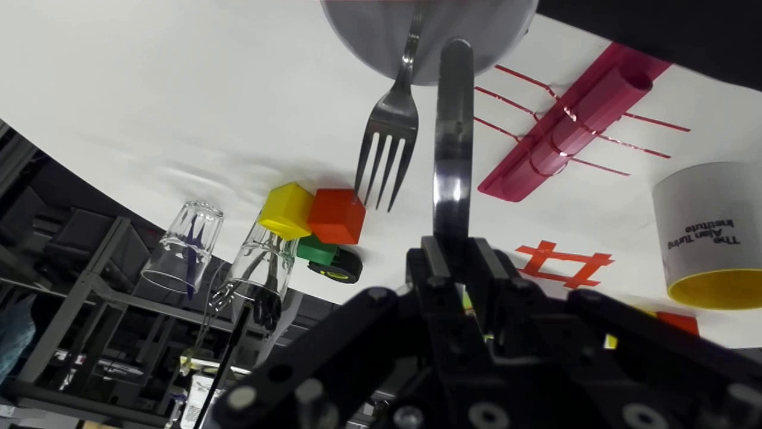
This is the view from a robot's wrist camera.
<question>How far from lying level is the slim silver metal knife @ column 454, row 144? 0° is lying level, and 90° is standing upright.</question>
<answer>54°</answer>
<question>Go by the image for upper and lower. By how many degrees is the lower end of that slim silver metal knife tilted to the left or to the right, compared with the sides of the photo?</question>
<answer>2° left</answer>
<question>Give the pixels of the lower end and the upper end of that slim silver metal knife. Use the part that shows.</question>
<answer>column 450, row 241 and column 458, row 38</answer>
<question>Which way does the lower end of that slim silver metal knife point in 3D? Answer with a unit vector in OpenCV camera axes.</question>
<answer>[-0.02, 1.00, 0.07]</answer>
